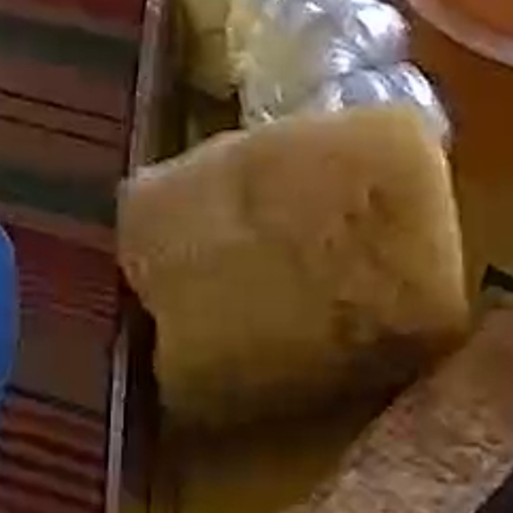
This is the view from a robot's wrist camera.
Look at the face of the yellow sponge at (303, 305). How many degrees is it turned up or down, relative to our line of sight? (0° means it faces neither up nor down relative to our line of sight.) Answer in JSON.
{"direction": "down", "degrees": 51}
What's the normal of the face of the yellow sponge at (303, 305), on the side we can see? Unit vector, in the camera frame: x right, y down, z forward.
(0.20, 0.74, -0.65)
